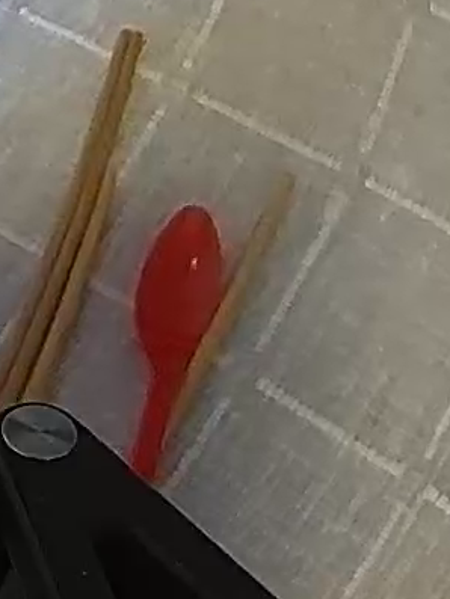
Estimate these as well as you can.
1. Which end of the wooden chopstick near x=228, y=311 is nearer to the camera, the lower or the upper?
lower
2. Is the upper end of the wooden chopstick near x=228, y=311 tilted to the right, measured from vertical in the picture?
yes
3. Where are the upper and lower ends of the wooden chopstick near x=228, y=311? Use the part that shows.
x=286, y=172 and x=158, y=445
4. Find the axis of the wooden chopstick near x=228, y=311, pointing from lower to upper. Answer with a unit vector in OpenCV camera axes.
[0.38, -0.84, 0.38]
